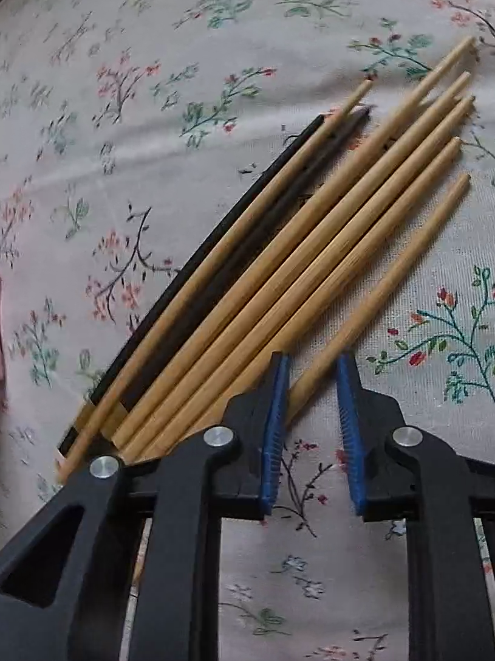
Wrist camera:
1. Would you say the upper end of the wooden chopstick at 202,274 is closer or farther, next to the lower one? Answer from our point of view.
Closer
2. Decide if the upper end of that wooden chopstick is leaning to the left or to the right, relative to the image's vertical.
Right
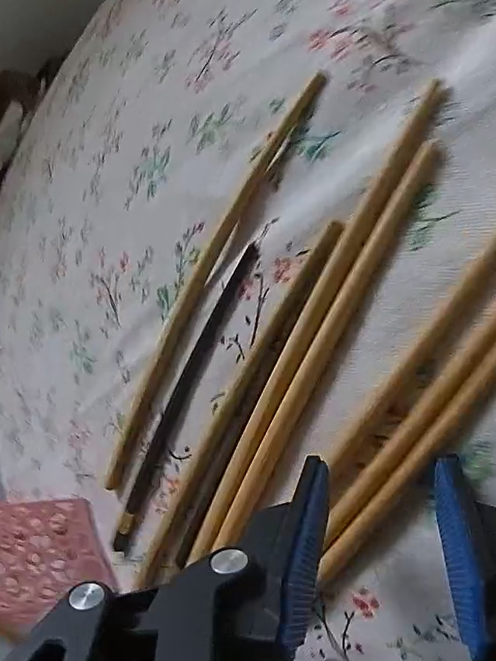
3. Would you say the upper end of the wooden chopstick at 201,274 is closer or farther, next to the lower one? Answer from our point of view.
Closer
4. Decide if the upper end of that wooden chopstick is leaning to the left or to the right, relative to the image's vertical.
Right
